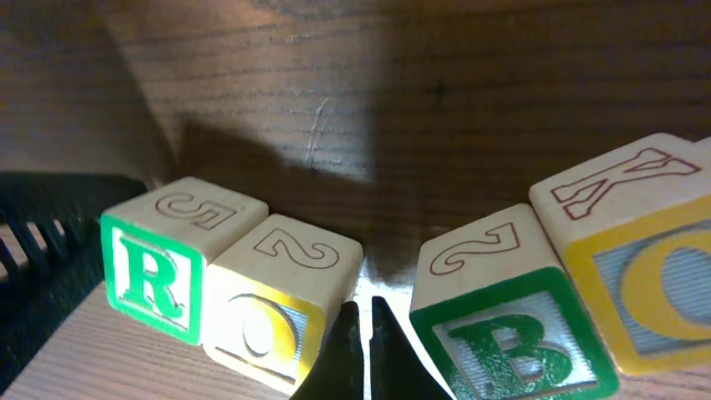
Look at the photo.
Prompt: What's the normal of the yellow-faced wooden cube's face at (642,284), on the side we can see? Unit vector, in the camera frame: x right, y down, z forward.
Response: x=-0.28, y=0.26, z=-0.93

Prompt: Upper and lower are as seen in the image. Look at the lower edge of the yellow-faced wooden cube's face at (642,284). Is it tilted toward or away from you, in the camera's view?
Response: away

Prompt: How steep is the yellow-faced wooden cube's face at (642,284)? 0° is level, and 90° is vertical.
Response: 5 deg

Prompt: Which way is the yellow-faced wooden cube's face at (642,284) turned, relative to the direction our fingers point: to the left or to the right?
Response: left

